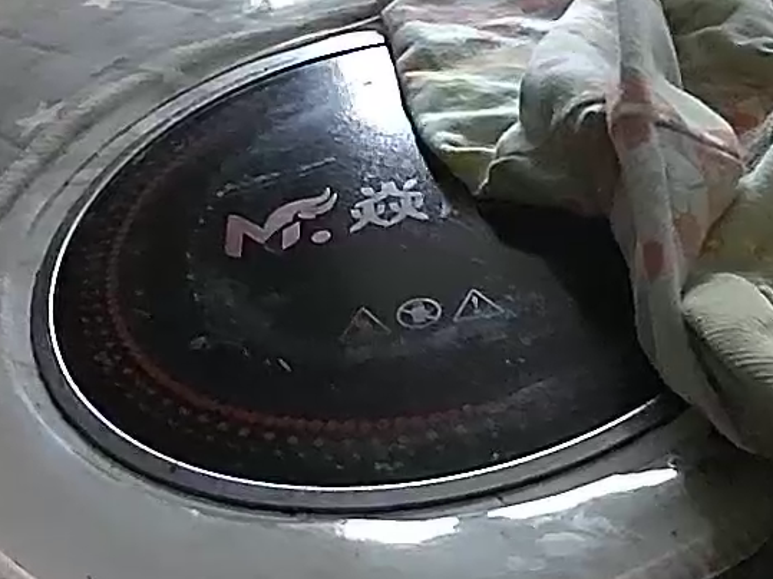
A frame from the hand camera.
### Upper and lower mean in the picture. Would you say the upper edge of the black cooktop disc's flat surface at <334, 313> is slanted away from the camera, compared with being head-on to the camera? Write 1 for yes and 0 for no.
1

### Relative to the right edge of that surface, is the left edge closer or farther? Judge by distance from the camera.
farther

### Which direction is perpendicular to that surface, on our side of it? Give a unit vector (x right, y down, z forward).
x=-0.18, y=-0.77, z=-0.61

